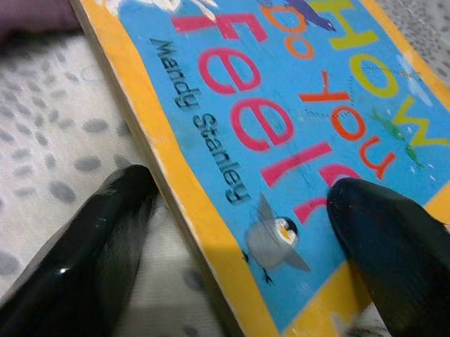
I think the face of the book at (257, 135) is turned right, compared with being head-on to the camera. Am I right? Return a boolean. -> true
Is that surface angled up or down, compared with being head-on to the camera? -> up
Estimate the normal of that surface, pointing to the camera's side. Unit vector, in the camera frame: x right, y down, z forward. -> [0.30, -0.40, -0.87]
